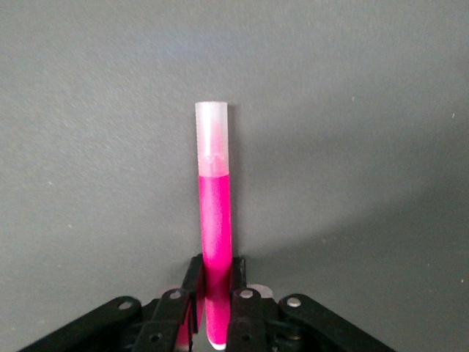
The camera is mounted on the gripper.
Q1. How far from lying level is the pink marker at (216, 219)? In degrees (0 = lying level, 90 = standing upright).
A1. 6°

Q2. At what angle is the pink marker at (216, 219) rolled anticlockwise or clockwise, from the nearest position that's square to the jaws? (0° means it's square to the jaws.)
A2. 0°

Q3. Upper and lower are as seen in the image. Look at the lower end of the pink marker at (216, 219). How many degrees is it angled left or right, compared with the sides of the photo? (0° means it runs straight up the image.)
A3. 2° right

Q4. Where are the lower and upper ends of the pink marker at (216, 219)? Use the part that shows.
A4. (219, 349) and (212, 102)

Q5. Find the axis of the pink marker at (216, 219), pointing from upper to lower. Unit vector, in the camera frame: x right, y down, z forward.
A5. x=0.02, y=1.00, z=0.07

